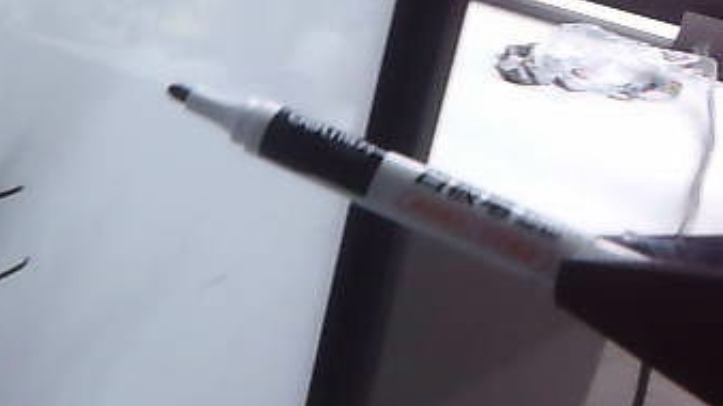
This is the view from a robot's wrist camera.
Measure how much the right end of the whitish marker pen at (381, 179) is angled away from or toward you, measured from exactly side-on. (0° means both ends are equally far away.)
9 deg toward
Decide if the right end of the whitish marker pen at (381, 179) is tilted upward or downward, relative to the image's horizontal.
down
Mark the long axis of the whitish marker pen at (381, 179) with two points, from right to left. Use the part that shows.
(631, 287) and (169, 88)
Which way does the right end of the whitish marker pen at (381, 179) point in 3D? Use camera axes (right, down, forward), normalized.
(0.90, 0.41, -0.16)
